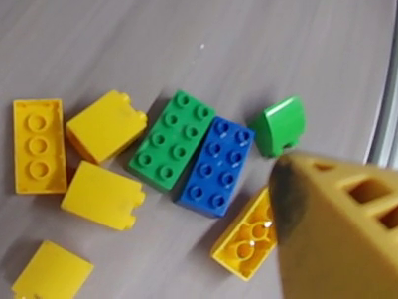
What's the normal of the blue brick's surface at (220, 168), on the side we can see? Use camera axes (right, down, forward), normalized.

[0.27, -0.23, -0.93]

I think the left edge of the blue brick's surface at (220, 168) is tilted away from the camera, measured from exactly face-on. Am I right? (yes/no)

No

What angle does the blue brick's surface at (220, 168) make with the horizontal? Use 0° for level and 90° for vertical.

0 deg

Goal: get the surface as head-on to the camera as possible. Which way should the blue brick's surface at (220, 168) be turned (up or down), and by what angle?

Turn it down by 11 deg

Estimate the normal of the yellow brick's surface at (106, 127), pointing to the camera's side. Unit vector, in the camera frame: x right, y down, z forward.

[0.29, -0.22, -0.93]

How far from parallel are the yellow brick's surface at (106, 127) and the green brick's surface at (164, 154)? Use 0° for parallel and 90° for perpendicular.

1 deg

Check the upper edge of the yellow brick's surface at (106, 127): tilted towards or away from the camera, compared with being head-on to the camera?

Away from the camera

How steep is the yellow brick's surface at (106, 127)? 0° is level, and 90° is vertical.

1 deg

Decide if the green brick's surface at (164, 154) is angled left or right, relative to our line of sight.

Right

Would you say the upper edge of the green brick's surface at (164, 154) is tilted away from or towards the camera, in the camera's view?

Away from the camera

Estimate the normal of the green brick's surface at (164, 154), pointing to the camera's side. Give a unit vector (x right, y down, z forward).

[0.27, -0.23, -0.94]

